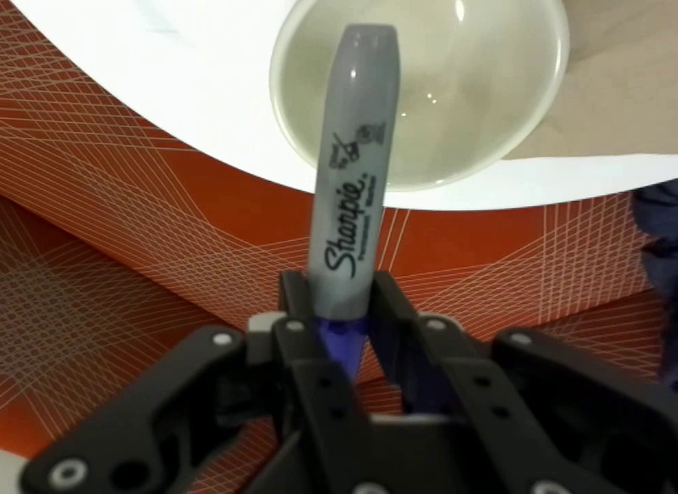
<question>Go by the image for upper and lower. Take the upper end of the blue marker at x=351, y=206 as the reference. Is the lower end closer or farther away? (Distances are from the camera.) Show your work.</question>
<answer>Ends: lower x=334, y=375; upper x=369, y=25
Axis, upper to lower (right, down, forward): x=-0.09, y=0.94, z=0.32
Result: Farther away.</answer>
